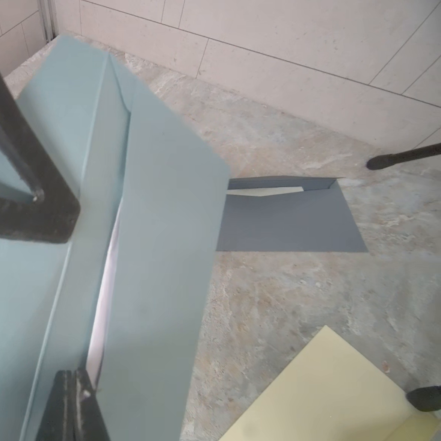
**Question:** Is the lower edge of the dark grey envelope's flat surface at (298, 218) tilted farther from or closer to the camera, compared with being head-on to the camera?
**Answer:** closer

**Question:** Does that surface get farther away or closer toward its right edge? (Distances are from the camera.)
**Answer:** farther away

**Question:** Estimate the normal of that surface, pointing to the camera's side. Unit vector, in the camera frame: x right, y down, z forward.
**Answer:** [0.33, -0.49, -0.81]

